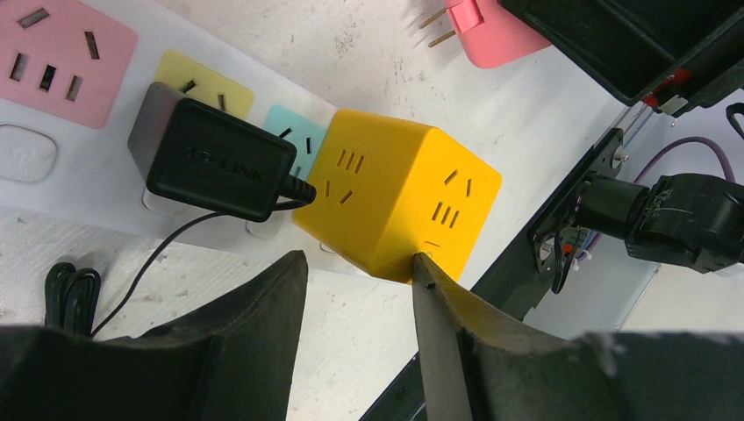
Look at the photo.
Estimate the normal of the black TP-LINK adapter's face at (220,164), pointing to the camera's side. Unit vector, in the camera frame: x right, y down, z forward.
(0.57, 0.31, -0.76)

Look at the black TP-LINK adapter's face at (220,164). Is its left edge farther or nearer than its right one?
nearer

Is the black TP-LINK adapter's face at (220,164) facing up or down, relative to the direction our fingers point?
up

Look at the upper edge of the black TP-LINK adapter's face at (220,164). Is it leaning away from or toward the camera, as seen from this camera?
toward

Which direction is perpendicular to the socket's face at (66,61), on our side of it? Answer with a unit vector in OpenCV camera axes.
(0.62, 0.30, -0.73)

